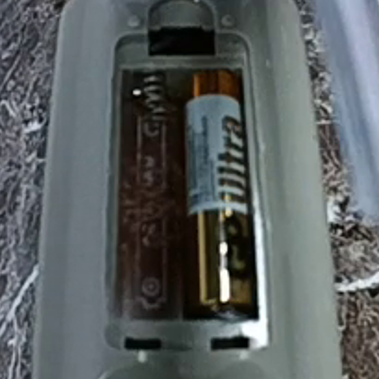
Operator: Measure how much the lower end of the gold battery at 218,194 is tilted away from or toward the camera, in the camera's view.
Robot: 27° toward
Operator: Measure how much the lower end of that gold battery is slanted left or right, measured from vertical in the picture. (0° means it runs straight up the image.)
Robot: 4° right
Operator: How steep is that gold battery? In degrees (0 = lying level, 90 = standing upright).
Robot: 2°
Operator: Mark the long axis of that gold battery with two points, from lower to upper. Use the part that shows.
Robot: 227,318 and 209,70
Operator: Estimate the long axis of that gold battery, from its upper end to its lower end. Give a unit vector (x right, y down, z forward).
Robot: [0.05, 0.89, -0.44]
